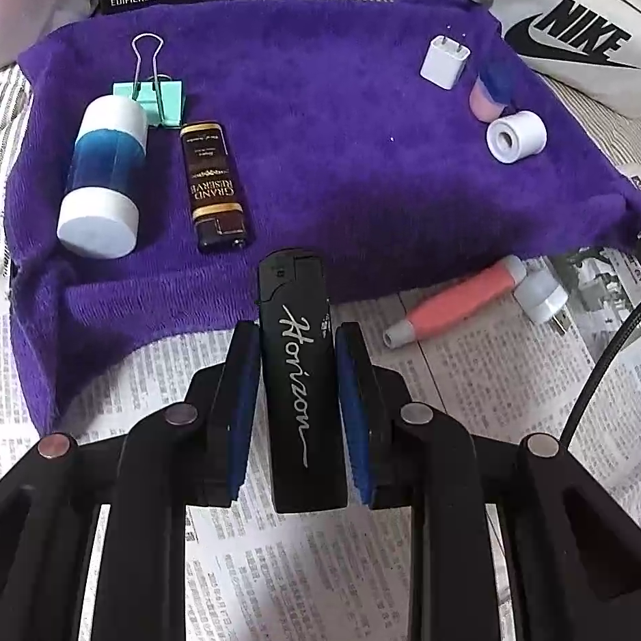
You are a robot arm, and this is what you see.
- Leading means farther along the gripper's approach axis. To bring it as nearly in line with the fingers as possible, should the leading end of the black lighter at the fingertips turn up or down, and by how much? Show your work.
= Ends: upper (293, 248); lower (310, 512)
Axis, lower to upper (right, down, forward): x=-0.08, y=-0.96, z=0.26
Fingers: x=-0.07, y=-0.47, z=0.88
Result: turn it 47 deg down
